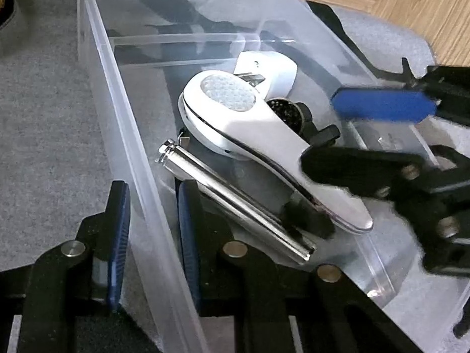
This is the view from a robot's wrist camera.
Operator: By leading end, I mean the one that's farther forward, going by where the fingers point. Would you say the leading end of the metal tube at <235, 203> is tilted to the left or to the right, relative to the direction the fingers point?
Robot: to the left
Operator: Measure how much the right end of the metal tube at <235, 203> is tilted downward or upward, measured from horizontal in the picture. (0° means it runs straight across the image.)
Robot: 38 degrees downward
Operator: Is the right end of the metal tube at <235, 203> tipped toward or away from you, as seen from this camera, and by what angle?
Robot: 6 degrees away from me
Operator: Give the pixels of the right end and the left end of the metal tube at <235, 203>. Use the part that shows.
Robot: <309, 259> and <162, 144>
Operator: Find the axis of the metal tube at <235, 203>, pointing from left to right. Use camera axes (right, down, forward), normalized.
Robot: [0.79, 0.62, 0.03]
